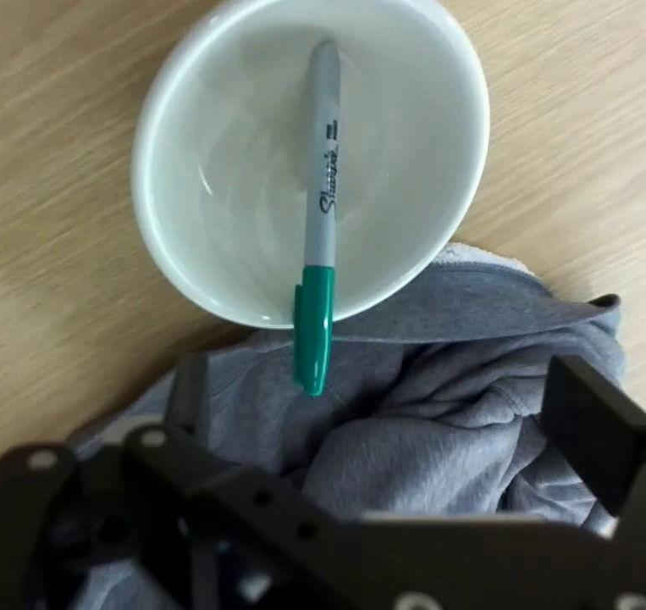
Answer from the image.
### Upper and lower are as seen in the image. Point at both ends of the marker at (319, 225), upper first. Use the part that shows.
(330, 40) and (309, 396)

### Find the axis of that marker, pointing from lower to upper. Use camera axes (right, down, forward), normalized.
[0.06, -1.00, -0.03]

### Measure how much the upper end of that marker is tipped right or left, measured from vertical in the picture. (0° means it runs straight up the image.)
3° right

